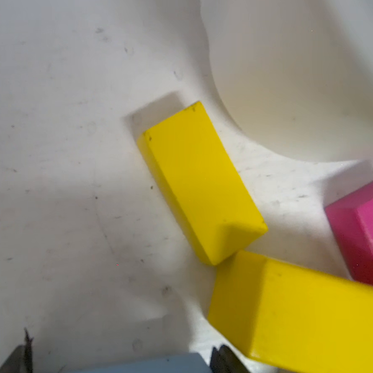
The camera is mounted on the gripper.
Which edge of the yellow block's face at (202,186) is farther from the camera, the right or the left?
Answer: Right
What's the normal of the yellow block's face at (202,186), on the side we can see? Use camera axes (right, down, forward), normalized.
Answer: x=0.29, y=-0.04, z=-0.96
